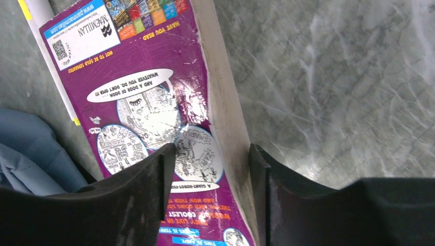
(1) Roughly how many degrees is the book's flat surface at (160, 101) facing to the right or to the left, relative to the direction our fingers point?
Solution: 23° left.
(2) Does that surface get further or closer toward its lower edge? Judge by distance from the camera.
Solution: Further.
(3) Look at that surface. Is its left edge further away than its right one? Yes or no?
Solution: Yes.
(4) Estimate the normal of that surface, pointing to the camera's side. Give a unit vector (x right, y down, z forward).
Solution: (-0.36, 0.31, -0.88)
